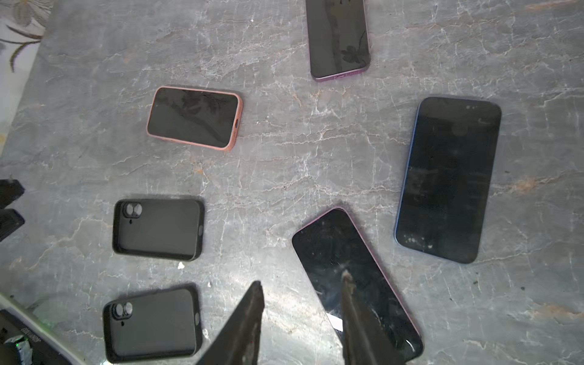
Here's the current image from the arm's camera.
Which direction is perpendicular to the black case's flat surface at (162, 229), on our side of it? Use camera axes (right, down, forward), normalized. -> [-0.30, -0.09, -0.95]
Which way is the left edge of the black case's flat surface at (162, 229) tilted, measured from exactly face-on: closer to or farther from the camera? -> Farther
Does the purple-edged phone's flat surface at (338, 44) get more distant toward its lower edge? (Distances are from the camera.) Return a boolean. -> False
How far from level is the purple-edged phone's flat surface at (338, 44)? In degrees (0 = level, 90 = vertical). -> 1 degree
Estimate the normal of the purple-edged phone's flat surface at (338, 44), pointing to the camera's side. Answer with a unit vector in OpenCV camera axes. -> [-0.32, -0.09, -0.94]
